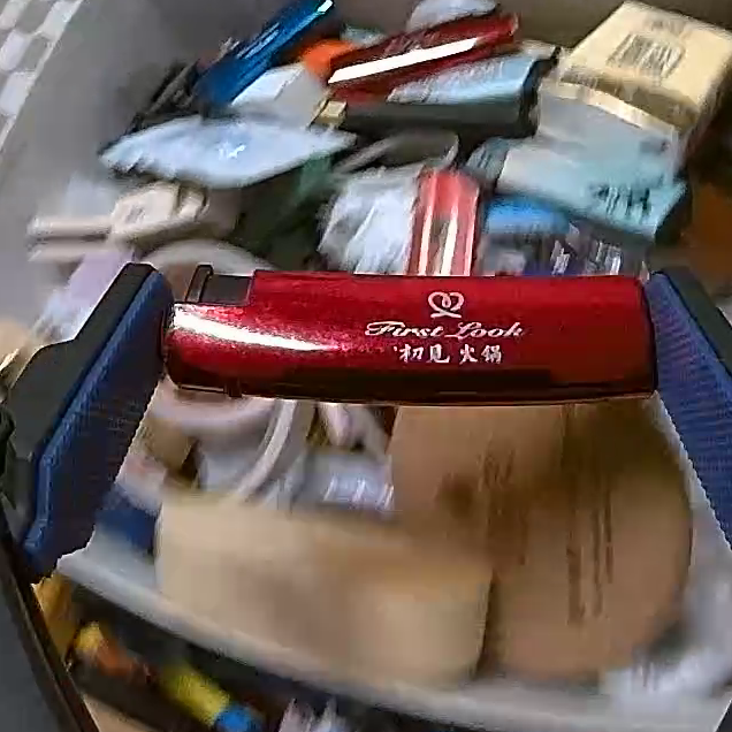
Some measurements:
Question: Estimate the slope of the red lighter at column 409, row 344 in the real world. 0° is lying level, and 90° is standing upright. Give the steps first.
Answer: Ends: right column 654, row 343; left column 165, row 323
Axis, left to right (right, down, forward): x=1.00, y=0.05, z=-0.08
Up: x=-0.35, y=-0.26, z=-0.90
Result: 17 degrees

